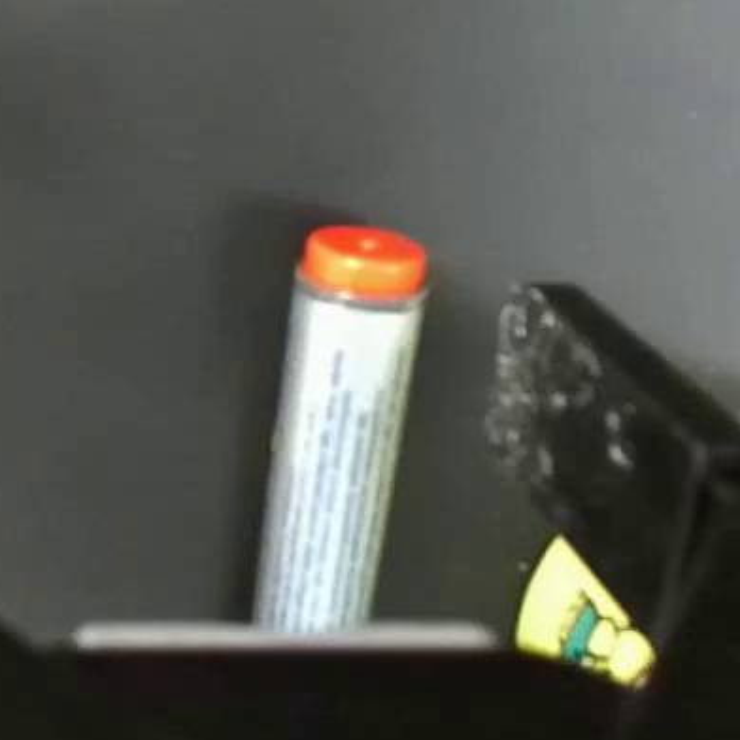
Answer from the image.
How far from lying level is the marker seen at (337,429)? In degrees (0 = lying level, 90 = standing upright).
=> 3 degrees
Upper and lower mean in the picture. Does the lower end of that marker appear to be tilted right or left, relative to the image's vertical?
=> left
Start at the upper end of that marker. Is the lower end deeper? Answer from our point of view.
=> yep
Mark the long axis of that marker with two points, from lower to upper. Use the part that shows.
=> (301,637) and (372,228)
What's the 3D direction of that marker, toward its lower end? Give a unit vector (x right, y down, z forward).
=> (-0.17, 0.88, 0.43)
